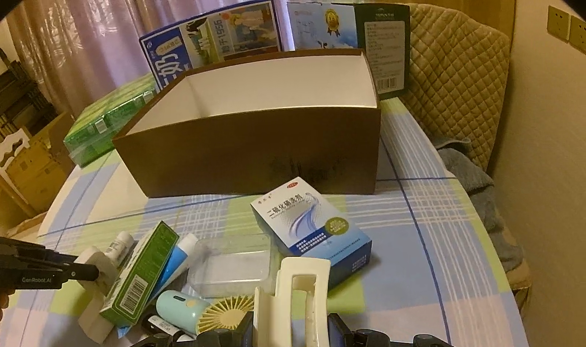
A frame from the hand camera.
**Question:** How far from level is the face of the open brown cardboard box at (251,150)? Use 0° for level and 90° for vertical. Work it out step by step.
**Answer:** Normal (right, down, forward): (-0.15, 0.65, -0.74)
Up: (-0.14, -0.77, -0.62)
Result: 89°

